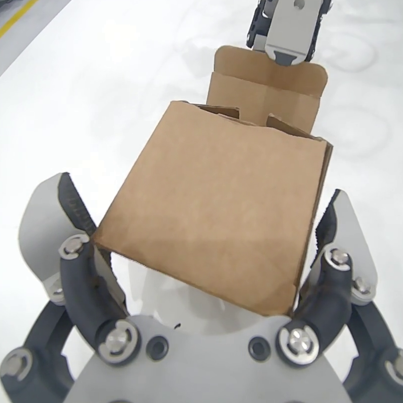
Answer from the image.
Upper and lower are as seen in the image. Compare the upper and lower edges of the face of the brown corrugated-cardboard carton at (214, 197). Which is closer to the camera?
lower
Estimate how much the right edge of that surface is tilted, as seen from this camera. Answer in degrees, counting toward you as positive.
0
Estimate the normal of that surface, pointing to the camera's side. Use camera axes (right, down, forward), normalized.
(-0.05, -0.40, -0.91)
